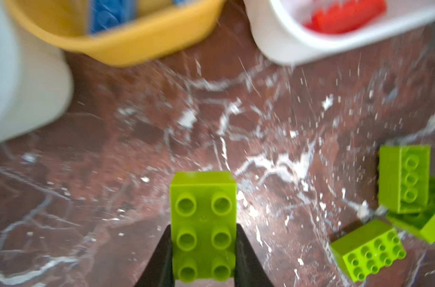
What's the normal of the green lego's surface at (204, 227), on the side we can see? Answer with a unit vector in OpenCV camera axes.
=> [0.10, 0.11, -0.99]
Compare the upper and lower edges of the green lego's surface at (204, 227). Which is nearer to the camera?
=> upper
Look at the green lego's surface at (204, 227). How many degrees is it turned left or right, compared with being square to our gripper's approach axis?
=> 1 degree right
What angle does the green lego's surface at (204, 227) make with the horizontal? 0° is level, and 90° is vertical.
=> 3 degrees
